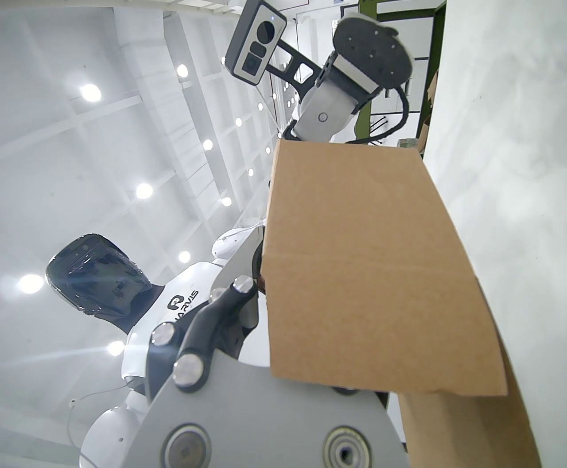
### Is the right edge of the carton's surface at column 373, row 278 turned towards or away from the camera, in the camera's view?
Away.

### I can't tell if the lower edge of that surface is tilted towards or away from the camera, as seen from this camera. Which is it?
Towards.

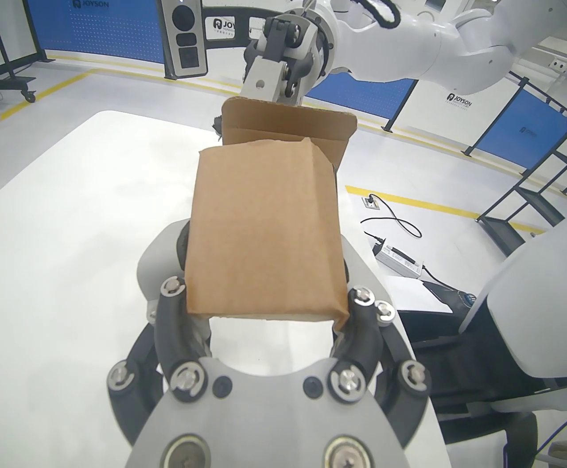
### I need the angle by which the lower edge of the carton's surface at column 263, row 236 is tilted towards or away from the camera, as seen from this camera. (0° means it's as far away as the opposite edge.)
Towards by 20 deg.

